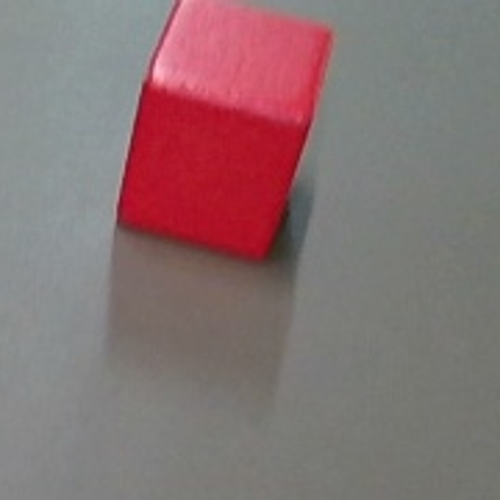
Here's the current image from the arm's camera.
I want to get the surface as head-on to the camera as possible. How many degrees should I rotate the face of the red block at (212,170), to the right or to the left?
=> Turn it 7 deg to the right
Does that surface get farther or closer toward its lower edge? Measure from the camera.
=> Farther
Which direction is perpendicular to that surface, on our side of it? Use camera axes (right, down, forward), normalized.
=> [-0.08, 0.48, -0.87]
